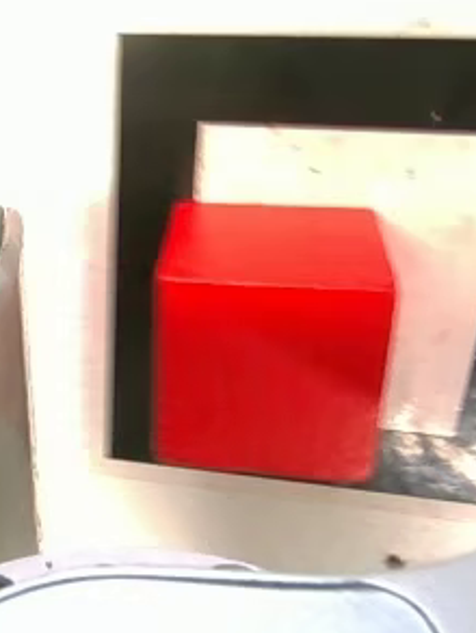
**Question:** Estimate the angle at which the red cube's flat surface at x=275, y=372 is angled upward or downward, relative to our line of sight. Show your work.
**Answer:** Normal (right, down, forward): [-0.02, 0.44, -0.90]
Result: down by 30°

